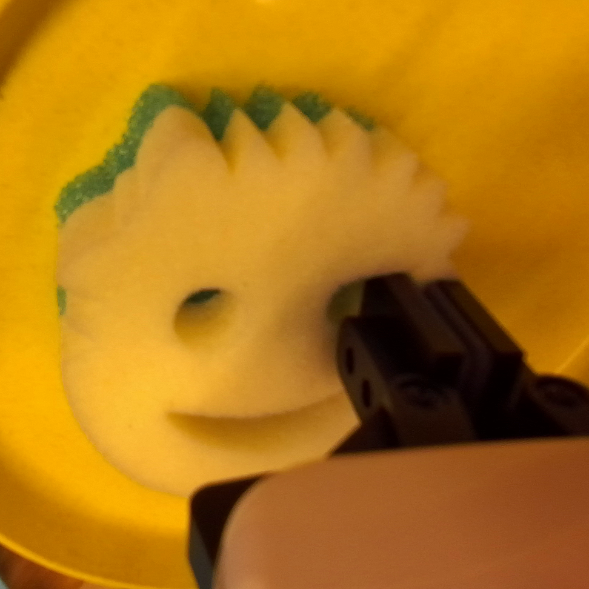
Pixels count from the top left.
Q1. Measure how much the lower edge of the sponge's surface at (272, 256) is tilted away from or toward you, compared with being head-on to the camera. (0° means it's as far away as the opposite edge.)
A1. away from me by 23 degrees

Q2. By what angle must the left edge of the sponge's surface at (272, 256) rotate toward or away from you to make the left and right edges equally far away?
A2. turn it away from me by 19 degrees

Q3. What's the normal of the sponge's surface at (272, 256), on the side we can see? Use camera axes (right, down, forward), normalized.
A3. [0.33, 0.42, -0.85]

